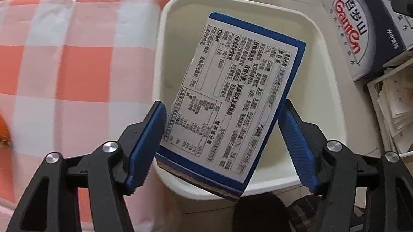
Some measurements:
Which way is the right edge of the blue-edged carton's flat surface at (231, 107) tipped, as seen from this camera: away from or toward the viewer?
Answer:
toward
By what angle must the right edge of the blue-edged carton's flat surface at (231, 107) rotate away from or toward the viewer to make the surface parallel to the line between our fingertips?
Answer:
turn it away from the viewer by 13 degrees
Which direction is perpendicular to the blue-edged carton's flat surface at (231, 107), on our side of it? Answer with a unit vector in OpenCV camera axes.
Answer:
x=-0.29, y=0.04, z=-0.96
